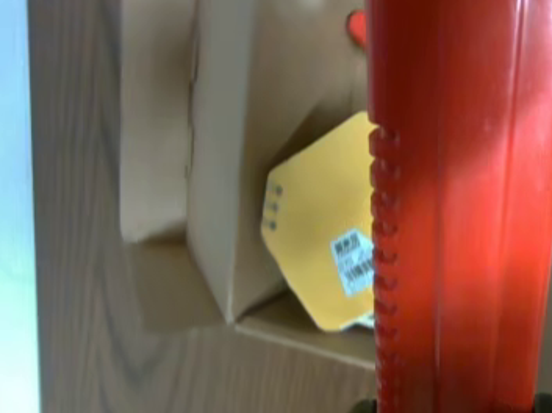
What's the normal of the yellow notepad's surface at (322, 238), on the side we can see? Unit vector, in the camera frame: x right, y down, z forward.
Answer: (-0.54, 0.06, -0.84)
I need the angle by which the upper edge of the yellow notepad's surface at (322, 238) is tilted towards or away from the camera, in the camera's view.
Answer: Towards by 7°.
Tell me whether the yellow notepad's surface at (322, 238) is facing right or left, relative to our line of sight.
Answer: Left.
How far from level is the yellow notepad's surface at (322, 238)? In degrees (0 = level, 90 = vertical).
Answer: 5°.
